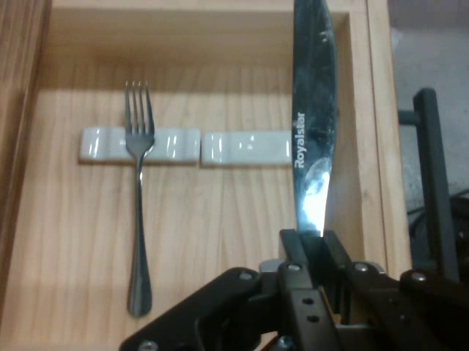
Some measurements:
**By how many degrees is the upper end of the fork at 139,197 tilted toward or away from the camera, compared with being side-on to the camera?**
Away by 13°.

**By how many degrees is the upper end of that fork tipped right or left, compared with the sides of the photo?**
0°.

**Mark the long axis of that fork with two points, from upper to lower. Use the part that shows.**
139,81 and 139,316

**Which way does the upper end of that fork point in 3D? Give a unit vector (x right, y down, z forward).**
x=-0.06, y=-0.97, z=0.25

